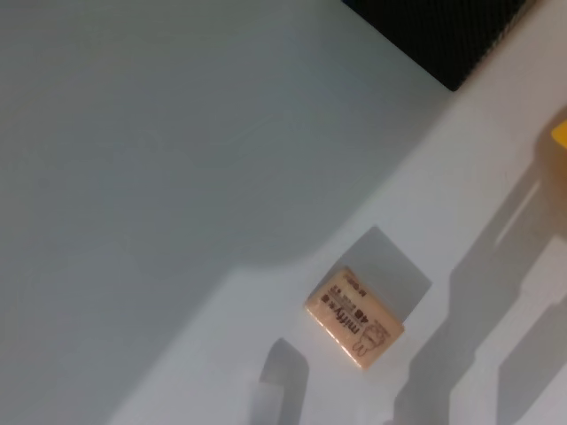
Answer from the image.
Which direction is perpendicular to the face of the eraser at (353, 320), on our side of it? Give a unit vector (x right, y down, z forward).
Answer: (-0.03, -0.16, -0.99)
